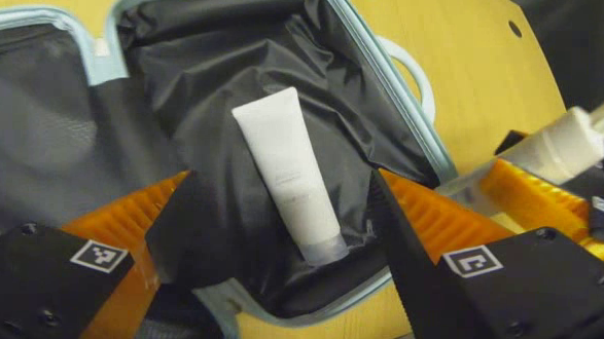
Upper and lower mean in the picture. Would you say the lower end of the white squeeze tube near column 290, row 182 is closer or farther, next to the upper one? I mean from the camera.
Farther.
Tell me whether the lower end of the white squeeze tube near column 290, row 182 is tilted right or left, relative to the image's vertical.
Right.
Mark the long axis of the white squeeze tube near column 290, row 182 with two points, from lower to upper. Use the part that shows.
column 335, row 260 and column 249, row 102
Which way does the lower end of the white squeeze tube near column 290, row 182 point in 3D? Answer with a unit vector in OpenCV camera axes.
(0.41, 0.91, 0.10)
